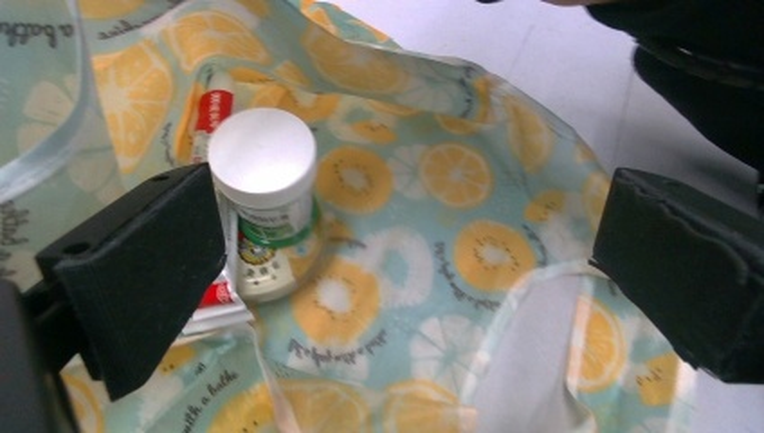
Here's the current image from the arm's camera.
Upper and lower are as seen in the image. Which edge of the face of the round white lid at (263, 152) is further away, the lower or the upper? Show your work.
Normal (right, down, forward): x=0.11, y=-0.45, z=-0.89
Result: upper
